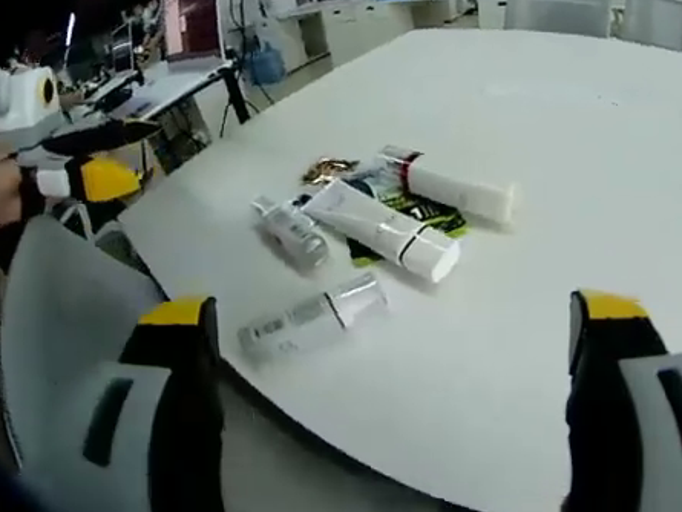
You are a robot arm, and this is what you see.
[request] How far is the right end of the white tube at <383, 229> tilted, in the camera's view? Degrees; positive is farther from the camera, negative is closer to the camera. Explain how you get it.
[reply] Ends: right <455, 266>; left <312, 190>
Axis, left to right (right, down, forward): x=0.58, y=0.43, z=-0.69
Result: -43
